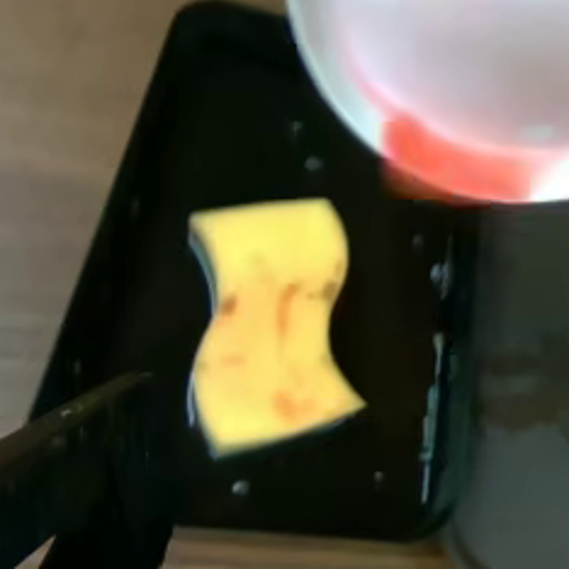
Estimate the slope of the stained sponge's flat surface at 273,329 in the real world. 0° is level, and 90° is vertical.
2°.
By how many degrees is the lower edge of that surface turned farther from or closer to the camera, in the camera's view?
14° closer to the camera.
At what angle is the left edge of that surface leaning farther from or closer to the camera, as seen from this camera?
6° closer to the camera.
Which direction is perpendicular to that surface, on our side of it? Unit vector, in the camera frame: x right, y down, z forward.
(0.11, -0.29, -0.95)
